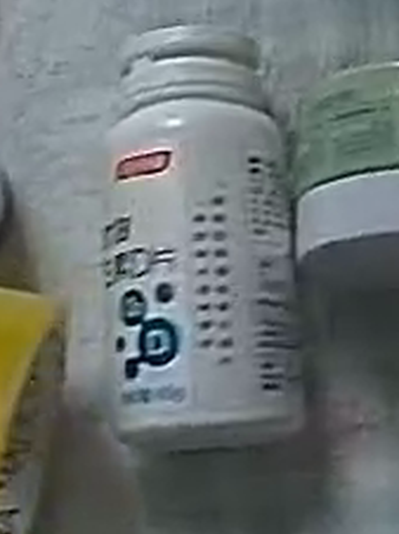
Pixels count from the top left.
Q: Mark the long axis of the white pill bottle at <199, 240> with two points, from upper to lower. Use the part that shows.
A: <192, 26> and <206, 453>
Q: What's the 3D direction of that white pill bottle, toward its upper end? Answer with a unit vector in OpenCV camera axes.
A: [-0.03, -0.97, 0.25]
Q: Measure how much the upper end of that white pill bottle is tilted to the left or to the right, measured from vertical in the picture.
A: 2 deg left
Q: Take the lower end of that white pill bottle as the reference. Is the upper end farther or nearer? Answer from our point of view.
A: farther
